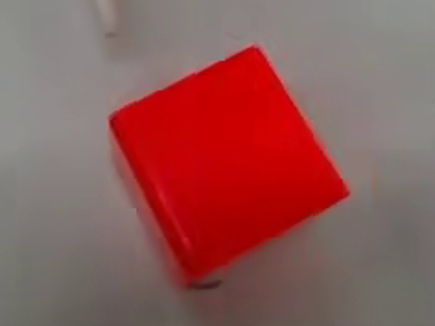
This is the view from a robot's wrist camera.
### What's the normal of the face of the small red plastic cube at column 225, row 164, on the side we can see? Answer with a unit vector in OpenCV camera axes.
[0.07, -0.33, -0.94]

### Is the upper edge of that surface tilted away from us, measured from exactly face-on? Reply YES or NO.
YES

